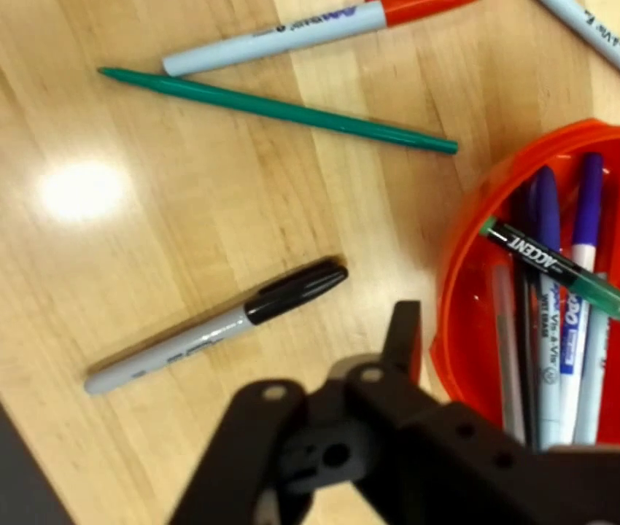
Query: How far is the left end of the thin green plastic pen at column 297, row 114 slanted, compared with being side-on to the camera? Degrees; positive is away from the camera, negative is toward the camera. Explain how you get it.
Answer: Ends: left column 98, row 70; right column 457, row 149
Axis, right to left (right, down, forward): [-0.99, -0.15, 0.01]
Result: 4
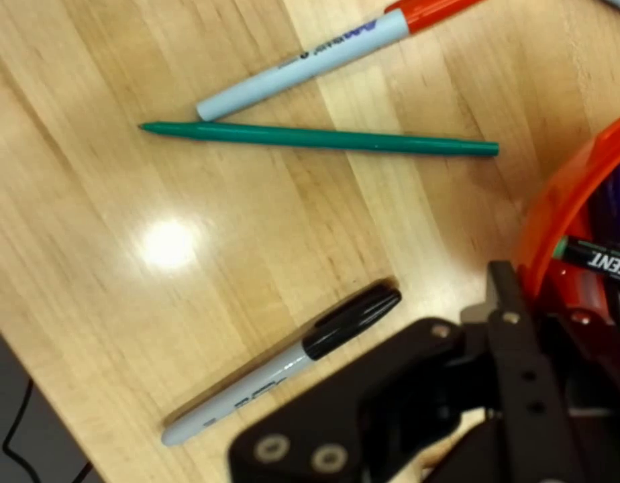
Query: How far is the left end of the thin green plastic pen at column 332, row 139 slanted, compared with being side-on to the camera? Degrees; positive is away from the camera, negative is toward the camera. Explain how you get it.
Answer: Ends: left column 139, row 127; right column 498, row 150
Axis, right to left (right, down, forward): [-0.99, -0.04, 0.11]
Result: 5
